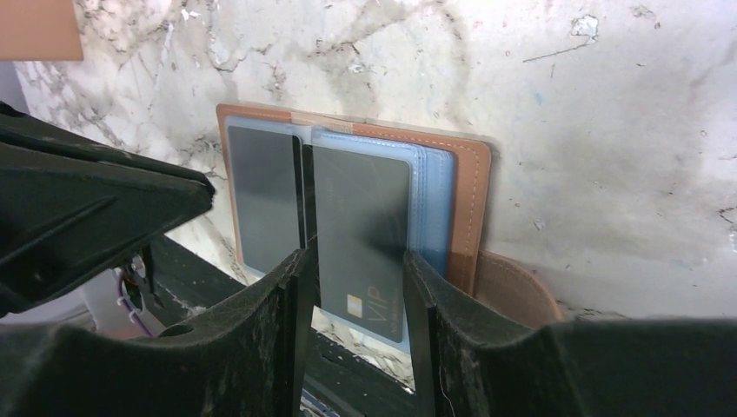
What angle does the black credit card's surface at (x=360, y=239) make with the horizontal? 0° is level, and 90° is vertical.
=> 2 degrees.
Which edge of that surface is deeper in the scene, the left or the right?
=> Left.
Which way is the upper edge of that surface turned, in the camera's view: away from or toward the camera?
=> Toward.
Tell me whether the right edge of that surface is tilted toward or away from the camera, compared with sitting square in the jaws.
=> Toward.
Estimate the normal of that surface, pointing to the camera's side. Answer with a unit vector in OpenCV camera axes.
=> (-0.60, 0.28, -0.75)
